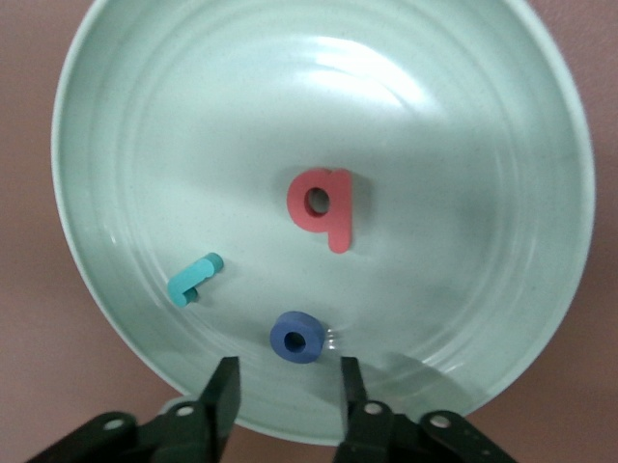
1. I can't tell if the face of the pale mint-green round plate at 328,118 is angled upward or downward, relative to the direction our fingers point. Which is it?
Downward
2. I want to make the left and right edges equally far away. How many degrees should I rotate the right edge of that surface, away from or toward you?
Turn it 12 deg away from me
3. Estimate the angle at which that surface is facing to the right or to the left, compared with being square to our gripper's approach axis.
15 deg to the left
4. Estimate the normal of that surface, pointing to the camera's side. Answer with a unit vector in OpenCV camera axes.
(-0.26, 0.31, -0.92)
